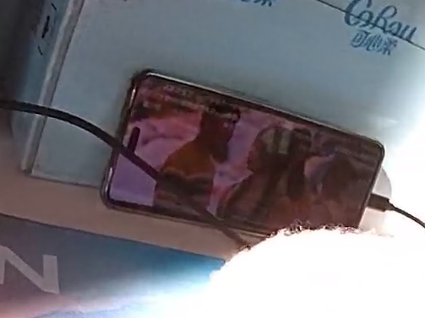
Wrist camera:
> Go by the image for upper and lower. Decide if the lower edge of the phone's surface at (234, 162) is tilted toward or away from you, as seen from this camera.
away
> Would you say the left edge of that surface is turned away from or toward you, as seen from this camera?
toward
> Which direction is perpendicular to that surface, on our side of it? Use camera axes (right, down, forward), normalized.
[0.34, 0.21, -0.92]
